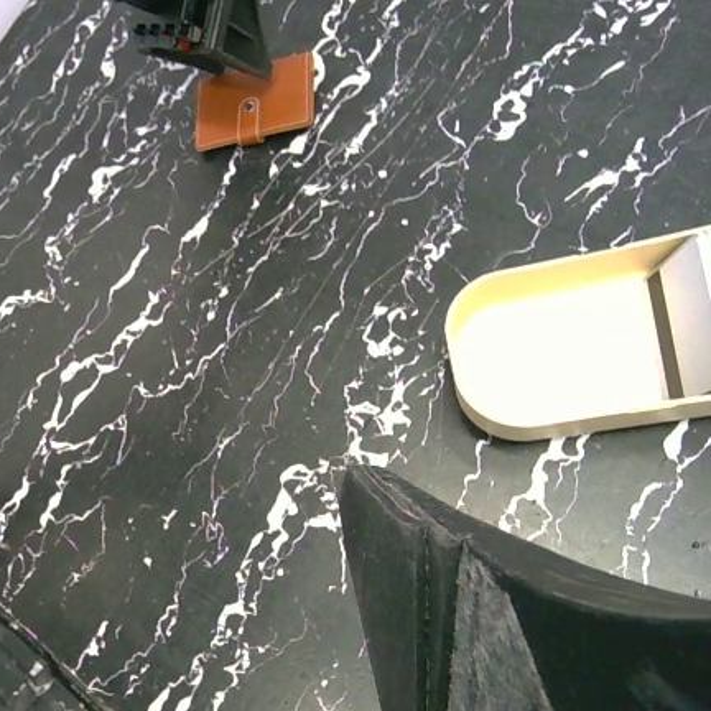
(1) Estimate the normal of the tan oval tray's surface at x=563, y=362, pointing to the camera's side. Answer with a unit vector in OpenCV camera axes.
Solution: [-0.14, -0.36, -0.92]
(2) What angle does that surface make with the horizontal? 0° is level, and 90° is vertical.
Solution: 1 deg.
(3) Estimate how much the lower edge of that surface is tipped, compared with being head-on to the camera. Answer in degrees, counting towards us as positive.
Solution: 21
